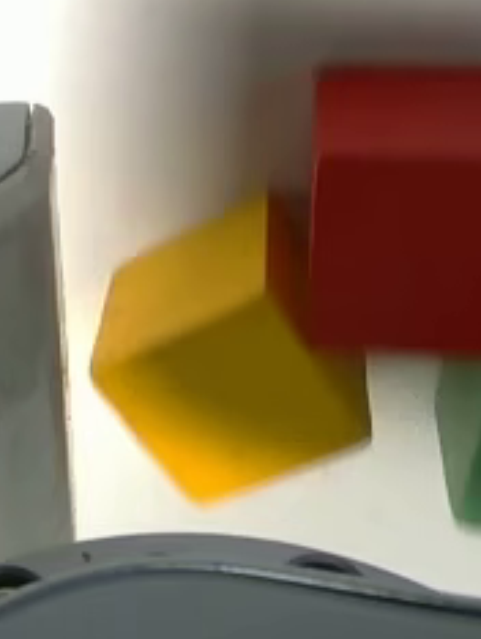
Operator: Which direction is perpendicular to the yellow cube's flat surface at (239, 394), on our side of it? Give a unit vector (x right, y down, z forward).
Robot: [-0.02, 0.56, -0.83]
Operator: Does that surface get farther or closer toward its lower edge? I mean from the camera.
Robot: farther
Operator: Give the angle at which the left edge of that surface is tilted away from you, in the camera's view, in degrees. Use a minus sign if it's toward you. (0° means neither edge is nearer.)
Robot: 2
